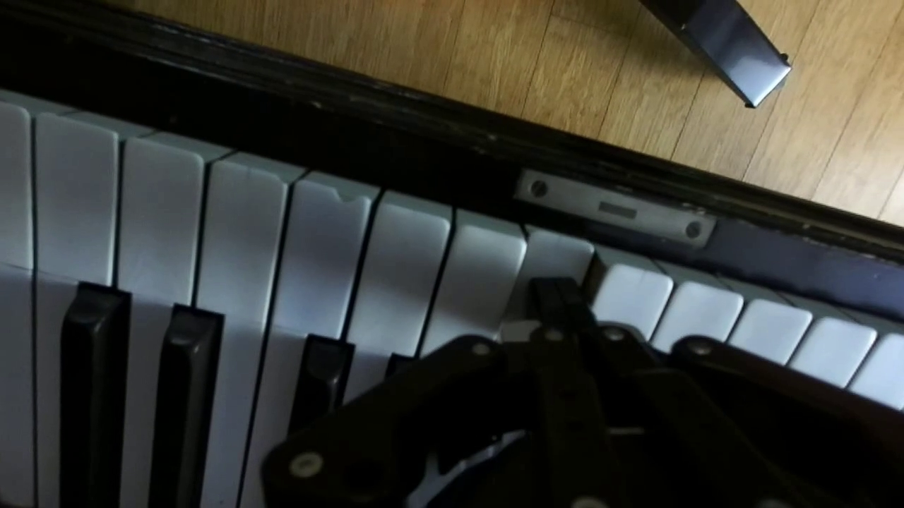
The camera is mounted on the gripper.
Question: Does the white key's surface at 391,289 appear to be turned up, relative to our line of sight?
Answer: No

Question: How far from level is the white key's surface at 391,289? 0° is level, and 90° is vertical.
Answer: 0°

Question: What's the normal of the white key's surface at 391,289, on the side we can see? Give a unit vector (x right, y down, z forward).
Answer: x=0.01, y=0.34, z=-0.94

